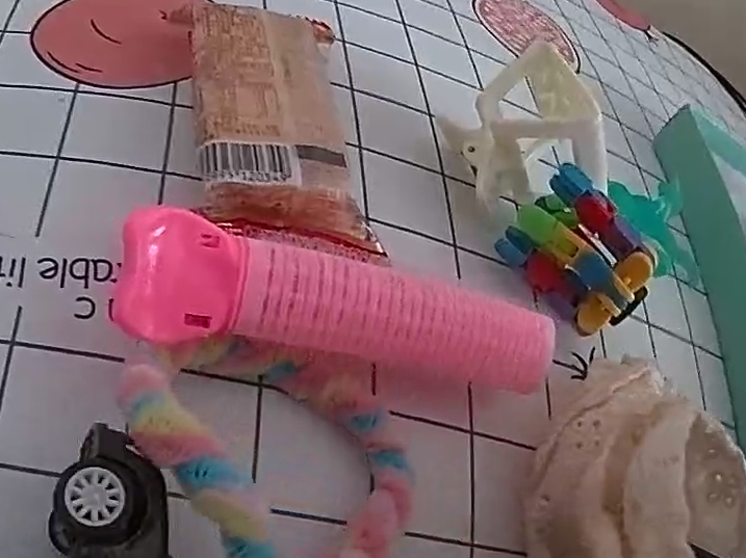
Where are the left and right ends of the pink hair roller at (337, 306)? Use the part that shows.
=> (118, 269) and (550, 361)
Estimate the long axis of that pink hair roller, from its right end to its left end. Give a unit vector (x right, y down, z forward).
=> x=-0.87, y=-0.19, z=-0.45
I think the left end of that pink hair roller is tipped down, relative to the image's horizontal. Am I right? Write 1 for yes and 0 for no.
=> 0
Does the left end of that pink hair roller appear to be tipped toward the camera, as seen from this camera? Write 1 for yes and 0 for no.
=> 1
